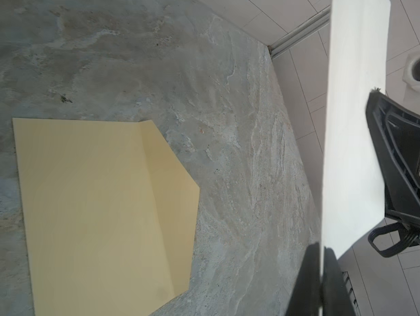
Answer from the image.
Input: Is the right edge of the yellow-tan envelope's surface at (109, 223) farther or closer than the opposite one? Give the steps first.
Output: Normal (right, down, forward): (0.61, -0.31, -0.73)
Result: Farther.
